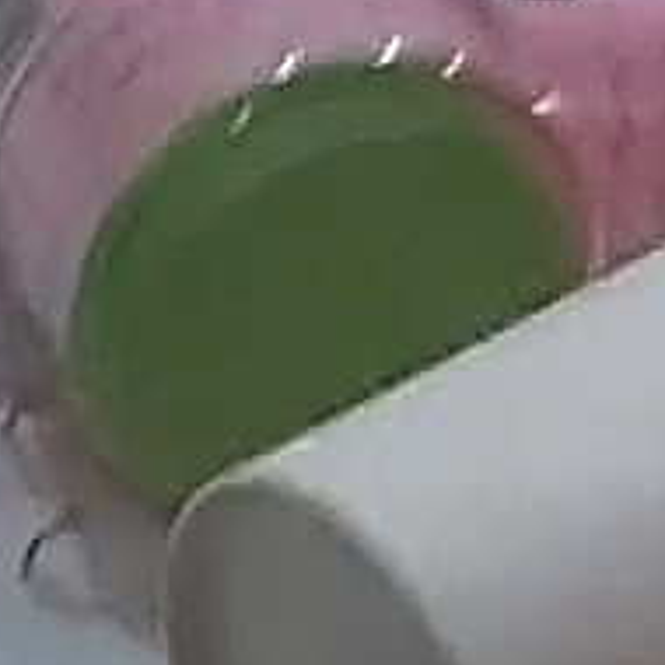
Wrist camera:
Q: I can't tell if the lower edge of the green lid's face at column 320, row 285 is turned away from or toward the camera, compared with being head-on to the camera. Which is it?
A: away from the camera
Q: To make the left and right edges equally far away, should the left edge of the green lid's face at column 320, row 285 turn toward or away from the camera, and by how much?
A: turn it 21 deg away from the camera
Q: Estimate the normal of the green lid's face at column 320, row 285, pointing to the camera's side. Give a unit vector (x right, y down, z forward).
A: x=0.31, y=0.50, z=-0.81
